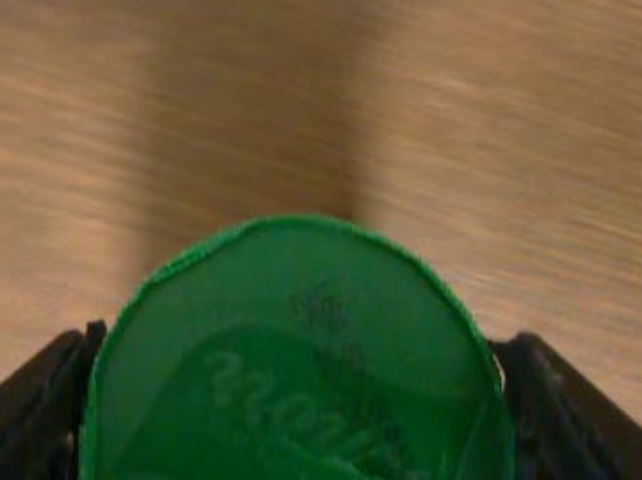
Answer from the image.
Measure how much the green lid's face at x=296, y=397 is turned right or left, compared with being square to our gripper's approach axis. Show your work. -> Normal (right, down, forward): x=0.13, y=-0.21, z=-0.97
Fingers: x=-0.04, y=-0.54, z=0.84
Result: Right by 7 degrees.
